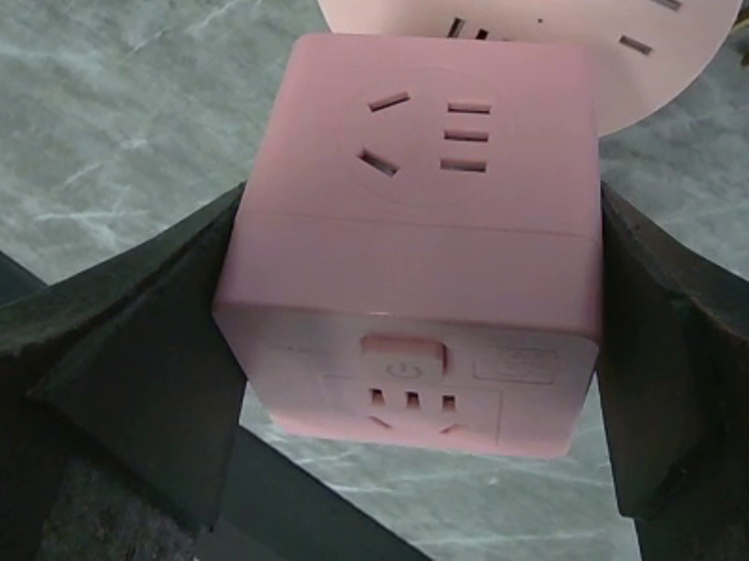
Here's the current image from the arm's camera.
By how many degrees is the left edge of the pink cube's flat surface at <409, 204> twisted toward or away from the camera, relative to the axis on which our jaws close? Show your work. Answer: Normal (right, down, forward): (-0.12, -0.46, -0.88)
Line between the fingertips: (0.99, 0.01, -0.11)
Result: 2° away.
